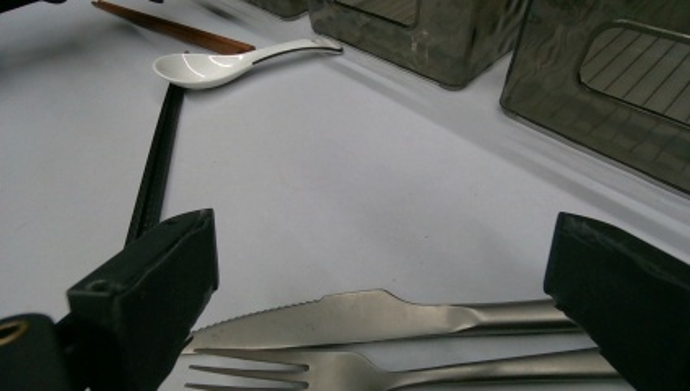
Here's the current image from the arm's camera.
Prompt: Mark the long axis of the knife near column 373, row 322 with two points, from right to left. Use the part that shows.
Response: column 574, row 311 and column 185, row 330

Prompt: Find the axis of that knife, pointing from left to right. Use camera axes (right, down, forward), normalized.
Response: x=0.99, y=-0.08, z=-0.10

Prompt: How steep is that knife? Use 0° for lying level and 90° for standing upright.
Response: 1 deg

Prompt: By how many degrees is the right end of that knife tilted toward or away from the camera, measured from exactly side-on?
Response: Toward the camera by 3 deg

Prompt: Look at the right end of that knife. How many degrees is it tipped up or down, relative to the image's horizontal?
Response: Up by 3 deg

